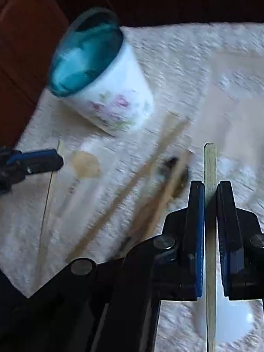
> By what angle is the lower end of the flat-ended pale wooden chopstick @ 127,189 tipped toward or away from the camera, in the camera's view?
4° away.
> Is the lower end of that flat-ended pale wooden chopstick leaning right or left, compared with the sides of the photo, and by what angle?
39° left.
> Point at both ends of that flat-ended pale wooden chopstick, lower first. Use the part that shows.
70,261 and 187,117
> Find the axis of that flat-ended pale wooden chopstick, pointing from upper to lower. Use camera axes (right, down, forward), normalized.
(-0.64, 0.77, 0.01)
